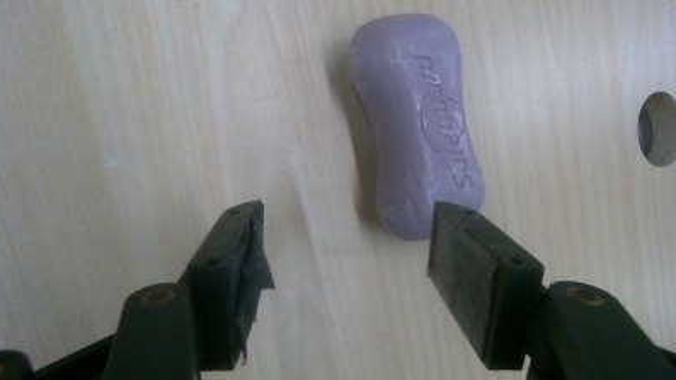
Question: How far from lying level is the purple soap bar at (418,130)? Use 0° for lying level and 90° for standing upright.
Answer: 3 deg.

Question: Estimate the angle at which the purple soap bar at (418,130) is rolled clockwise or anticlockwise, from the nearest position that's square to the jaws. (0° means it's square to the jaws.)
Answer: 10 deg anticlockwise.

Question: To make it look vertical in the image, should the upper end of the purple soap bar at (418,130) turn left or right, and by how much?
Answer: Turn it 9 deg right.

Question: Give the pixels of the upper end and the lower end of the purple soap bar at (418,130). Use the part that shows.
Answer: (400,13) and (435,238)

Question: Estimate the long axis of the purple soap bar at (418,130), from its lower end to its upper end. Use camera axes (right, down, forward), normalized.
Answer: x=-0.16, y=-0.99, z=-0.04

